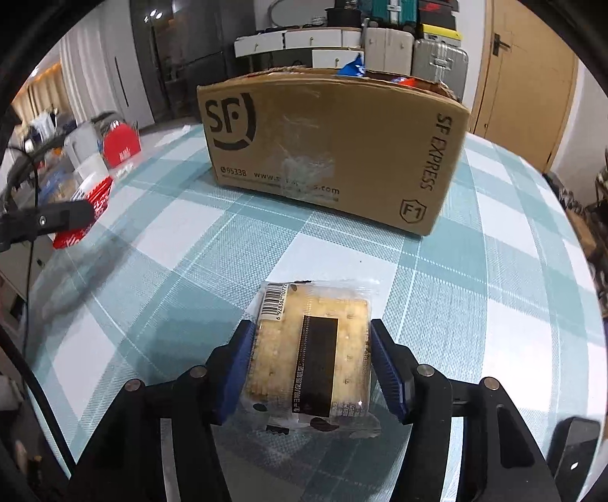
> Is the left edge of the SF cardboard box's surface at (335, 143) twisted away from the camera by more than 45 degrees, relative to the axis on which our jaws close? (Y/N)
N
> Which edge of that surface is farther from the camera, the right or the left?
The left edge.
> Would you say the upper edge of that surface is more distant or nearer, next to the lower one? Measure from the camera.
Nearer.
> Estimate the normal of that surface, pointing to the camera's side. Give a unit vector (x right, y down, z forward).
(-0.43, 0.71, -0.56)
